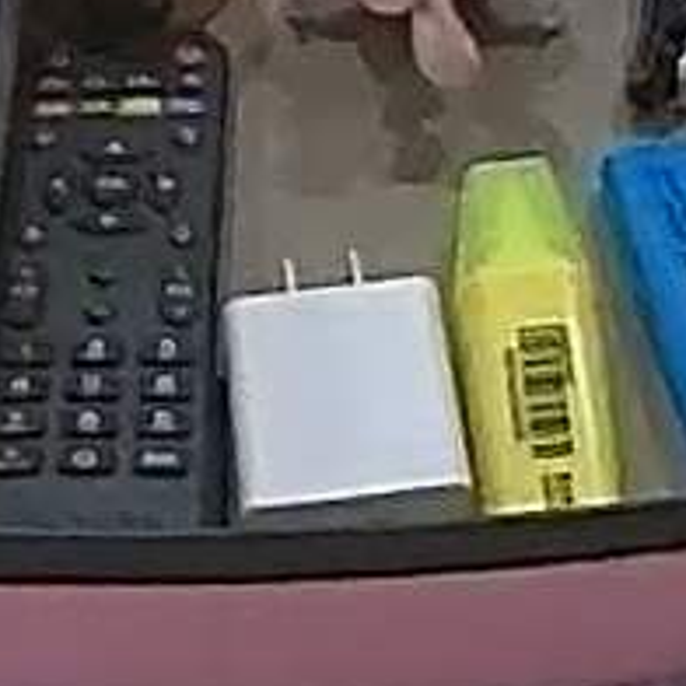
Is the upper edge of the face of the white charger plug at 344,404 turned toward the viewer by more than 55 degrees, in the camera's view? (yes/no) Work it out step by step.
Normal (right, down, forward): [0.00, -0.61, -0.80]
Result: No.
